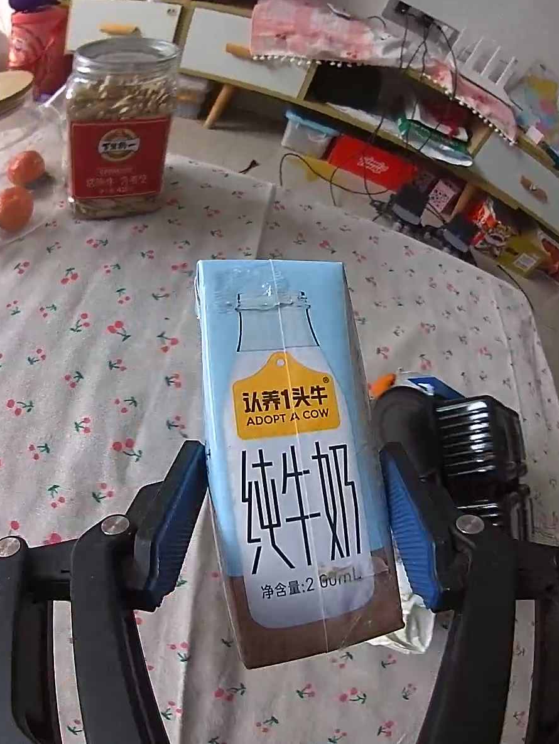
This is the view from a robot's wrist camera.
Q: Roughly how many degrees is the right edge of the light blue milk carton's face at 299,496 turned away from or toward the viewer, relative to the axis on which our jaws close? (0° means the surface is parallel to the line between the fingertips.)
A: 5° away
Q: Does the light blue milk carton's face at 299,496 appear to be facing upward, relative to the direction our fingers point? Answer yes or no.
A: Yes
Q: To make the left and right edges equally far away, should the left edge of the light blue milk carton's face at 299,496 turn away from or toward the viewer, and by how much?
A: Turn it 7° away from the viewer
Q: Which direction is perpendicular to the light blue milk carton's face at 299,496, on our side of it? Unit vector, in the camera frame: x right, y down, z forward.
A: [0.07, -0.20, -0.98]
